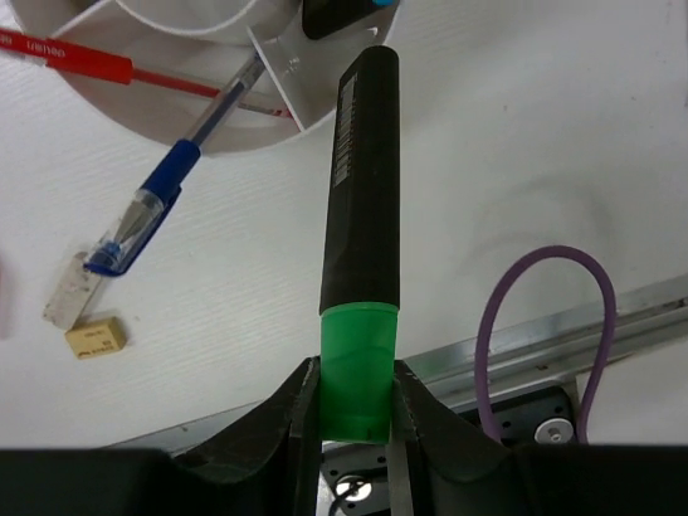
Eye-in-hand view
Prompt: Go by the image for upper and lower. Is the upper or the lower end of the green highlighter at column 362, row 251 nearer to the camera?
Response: lower

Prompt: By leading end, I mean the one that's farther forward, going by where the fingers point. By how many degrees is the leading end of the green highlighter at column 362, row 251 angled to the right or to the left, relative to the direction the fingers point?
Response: right by 3 degrees

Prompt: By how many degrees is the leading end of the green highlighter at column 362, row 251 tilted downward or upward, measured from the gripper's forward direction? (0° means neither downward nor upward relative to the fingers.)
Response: up by 24 degrees

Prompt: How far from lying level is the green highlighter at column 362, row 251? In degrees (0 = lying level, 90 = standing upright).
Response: 43 degrees

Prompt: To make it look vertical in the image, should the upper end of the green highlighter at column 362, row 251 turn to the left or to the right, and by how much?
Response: turn it left by 3 degrees

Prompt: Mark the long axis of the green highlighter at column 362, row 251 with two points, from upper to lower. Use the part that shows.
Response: column 371, row 46 and column 353, row 442

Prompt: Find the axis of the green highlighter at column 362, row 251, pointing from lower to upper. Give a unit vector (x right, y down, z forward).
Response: [0.05, -0.93, 0.37]

